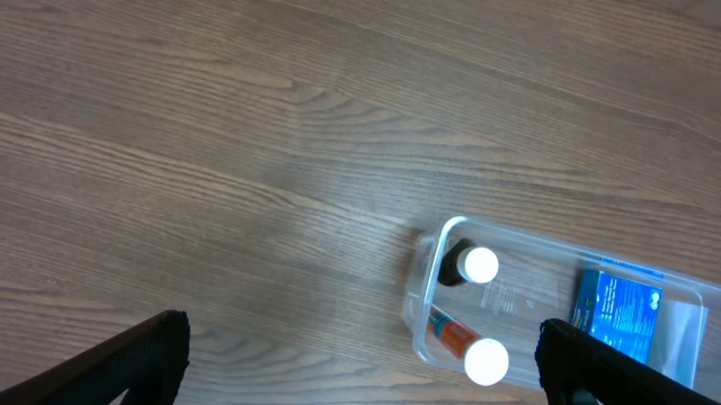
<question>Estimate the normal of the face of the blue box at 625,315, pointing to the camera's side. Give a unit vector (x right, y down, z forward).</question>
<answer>(0.16, -0.07, -0.98)</answer>
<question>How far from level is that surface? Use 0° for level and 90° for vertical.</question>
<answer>2 deg.</answer>
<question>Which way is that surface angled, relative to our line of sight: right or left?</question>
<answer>Right.</answer>
